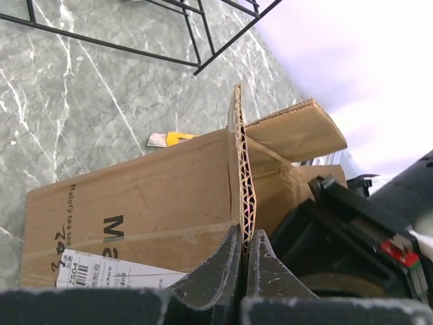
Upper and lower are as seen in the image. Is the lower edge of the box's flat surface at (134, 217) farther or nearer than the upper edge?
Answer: Nearer.
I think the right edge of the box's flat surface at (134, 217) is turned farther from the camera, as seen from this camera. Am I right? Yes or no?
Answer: No.
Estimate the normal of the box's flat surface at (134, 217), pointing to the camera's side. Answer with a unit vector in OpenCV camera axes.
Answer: (-0.63, -0.31, -0.71)
